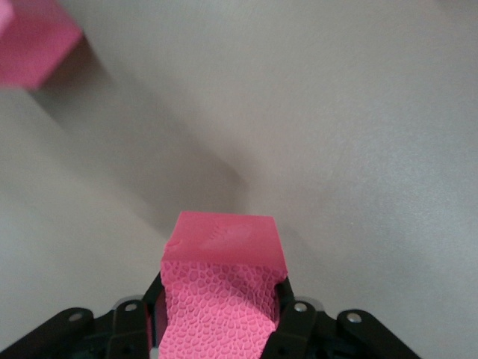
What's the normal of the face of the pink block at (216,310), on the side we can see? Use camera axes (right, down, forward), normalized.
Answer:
x=0.02, y=0.13, z=-0.99
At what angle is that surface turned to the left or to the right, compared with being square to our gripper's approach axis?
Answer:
to the right by 2°
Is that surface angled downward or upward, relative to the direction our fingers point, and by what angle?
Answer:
downward by 3°
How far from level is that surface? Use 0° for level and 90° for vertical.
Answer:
11°
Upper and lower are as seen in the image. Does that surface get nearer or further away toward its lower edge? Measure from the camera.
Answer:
further away
